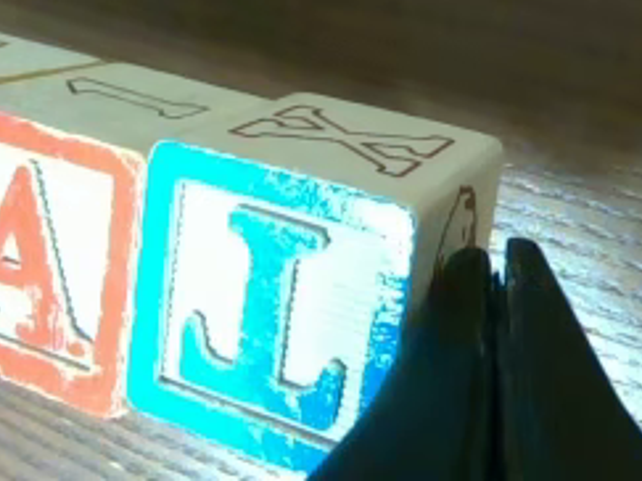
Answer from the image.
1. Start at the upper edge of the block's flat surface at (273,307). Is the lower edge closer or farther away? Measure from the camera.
Farther away
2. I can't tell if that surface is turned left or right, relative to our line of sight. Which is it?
Left
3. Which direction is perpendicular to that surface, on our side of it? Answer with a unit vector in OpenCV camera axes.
(-0.42, 0.27, -0.87)
